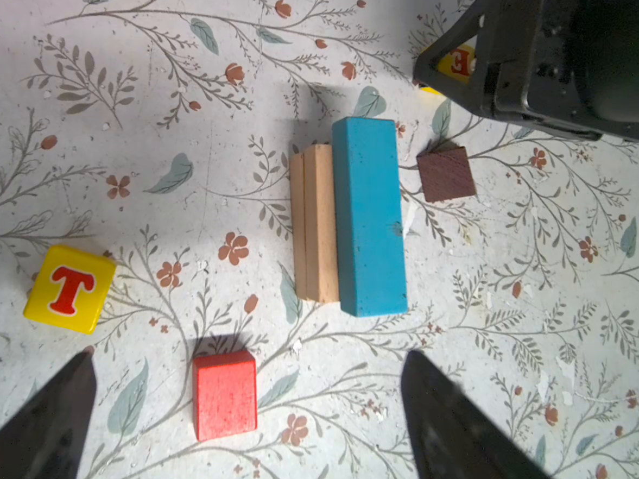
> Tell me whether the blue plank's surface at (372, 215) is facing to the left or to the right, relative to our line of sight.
to the right
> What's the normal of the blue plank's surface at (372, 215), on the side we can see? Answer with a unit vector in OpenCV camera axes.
[0.47, 0.02, -0.88]
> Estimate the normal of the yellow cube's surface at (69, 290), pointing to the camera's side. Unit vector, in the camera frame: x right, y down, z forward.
[0.46, 0.03, -0.88]
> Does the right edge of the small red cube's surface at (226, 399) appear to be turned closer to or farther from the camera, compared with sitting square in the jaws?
farther from the camera
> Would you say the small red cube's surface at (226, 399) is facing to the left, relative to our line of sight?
no
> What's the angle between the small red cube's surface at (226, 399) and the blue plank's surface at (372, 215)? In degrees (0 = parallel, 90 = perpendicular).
0°
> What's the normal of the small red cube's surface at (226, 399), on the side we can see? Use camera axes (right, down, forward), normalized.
[0.46, 0.03, -0.89]
